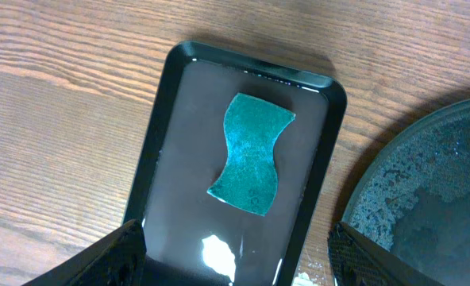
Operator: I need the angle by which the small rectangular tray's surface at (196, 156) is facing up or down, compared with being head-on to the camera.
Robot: 4 deg down.
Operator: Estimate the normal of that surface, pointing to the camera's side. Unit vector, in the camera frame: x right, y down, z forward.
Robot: x=-0.08, y=0.02, z=-1.00
